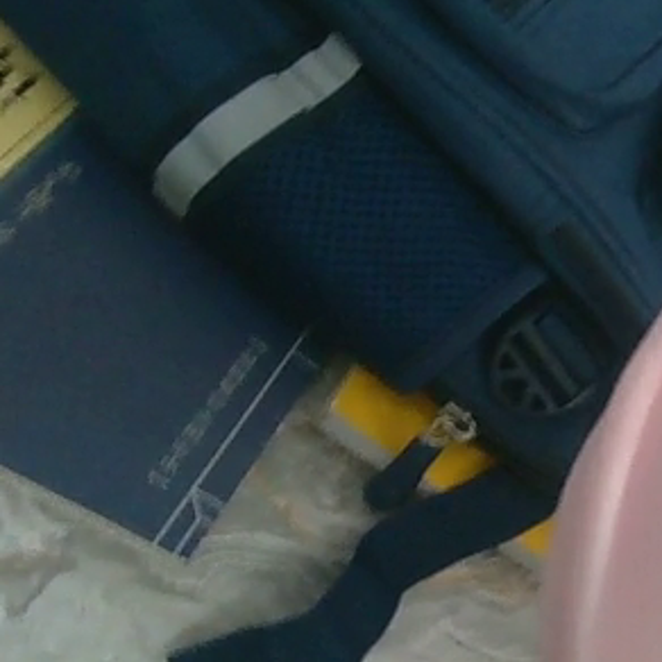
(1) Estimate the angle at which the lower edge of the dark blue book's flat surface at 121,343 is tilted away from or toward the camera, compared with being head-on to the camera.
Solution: 13° toward the camera
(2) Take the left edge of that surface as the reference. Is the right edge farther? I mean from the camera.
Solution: Yes
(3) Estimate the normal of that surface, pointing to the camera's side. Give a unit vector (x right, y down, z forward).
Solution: (0.37, -0.24, -0.90)
